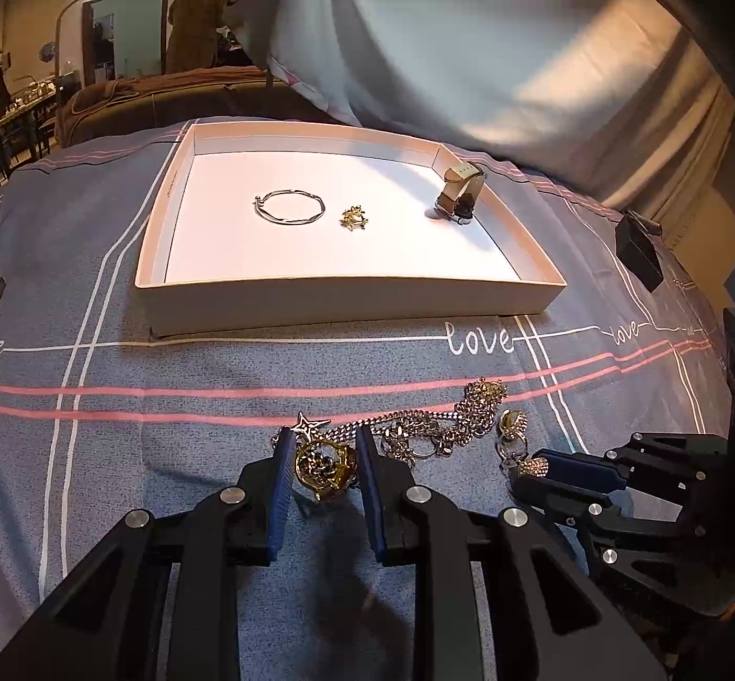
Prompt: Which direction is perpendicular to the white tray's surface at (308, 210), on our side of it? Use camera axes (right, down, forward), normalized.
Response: x=0.27, y=-0.55, z=-0.79

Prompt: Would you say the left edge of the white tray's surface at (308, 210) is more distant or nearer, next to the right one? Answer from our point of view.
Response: nearer

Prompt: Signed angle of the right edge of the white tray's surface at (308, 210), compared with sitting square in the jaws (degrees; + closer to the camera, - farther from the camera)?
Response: -9

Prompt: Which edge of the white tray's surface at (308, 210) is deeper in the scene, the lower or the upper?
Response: the upper edge

